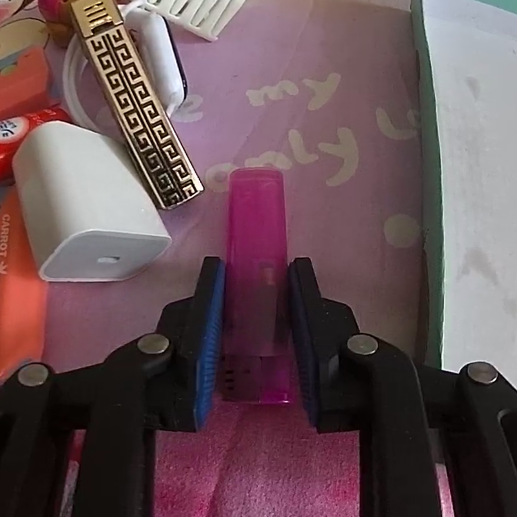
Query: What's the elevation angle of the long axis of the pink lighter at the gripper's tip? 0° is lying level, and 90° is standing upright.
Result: 0 degrees
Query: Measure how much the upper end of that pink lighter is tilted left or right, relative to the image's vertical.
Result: 1 degree right
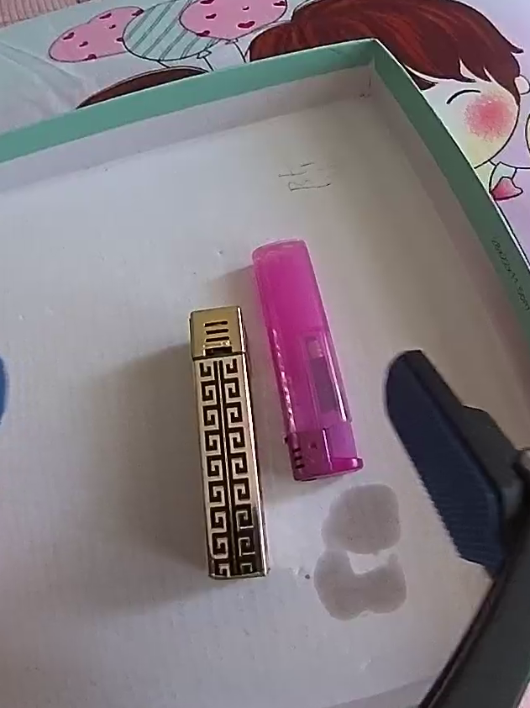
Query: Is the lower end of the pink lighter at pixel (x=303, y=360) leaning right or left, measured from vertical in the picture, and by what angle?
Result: 13 degrees right
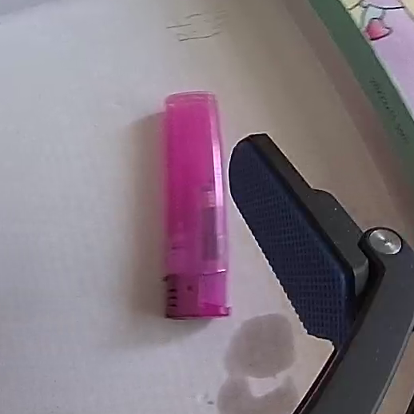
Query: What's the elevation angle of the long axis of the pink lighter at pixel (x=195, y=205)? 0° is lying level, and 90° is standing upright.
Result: 1 degree
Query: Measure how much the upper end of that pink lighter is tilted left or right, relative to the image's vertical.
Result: 1 degree left
